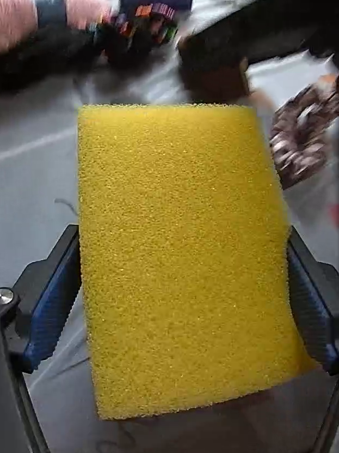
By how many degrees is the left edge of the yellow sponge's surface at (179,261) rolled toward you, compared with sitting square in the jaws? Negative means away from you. 8
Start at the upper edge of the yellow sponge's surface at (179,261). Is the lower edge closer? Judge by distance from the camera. Yes
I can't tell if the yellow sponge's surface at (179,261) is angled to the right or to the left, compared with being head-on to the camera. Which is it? Right
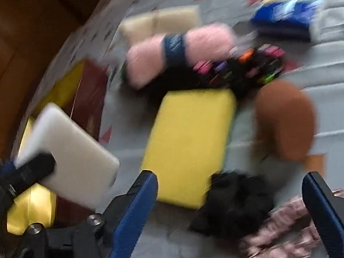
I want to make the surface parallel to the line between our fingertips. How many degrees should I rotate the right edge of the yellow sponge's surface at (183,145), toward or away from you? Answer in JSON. {"turn": "away", "degrees": 21}
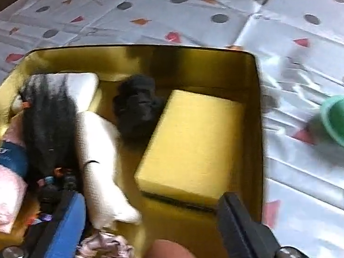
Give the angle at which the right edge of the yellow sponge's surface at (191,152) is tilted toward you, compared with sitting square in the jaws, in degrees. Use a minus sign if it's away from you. 6
